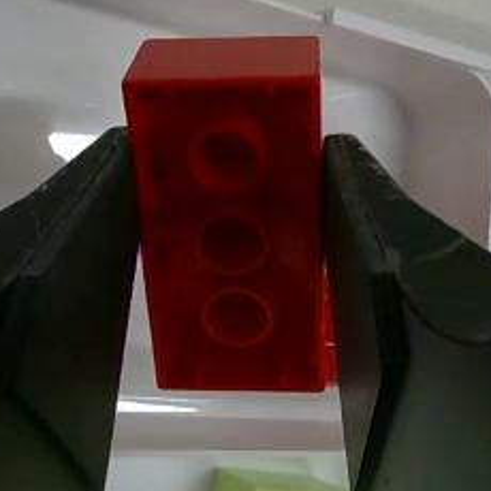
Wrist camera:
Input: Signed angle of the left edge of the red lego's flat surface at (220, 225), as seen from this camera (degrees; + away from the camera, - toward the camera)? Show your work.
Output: Normal (right, down, forward): (-0.06, 0.54, -0.84)
Result: 6
